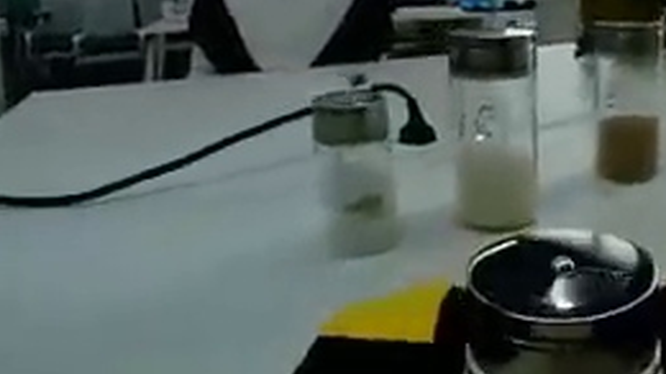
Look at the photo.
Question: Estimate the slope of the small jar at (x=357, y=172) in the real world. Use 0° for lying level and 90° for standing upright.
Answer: 85°

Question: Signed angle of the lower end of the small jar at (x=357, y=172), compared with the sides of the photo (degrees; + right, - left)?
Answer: 10

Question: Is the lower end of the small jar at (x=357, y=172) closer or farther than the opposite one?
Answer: Farther

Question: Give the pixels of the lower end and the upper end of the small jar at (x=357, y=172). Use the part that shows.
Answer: (x=374, y=253) and (x=344, y=90)

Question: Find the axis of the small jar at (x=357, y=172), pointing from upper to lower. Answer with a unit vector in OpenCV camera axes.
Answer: (0.17, 0.93, 0.32)

